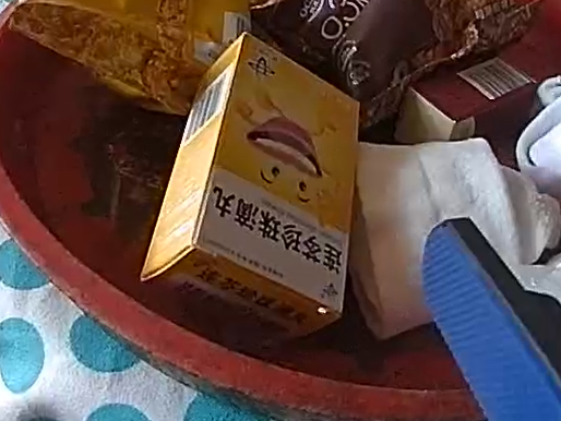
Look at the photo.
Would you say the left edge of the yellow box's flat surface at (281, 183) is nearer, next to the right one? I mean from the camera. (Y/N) Y
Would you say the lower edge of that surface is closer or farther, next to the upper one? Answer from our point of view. closer
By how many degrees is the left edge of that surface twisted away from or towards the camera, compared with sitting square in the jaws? towards by 28°
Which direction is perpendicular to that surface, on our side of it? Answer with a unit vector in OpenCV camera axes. (0.59, -0.40, -0.70)
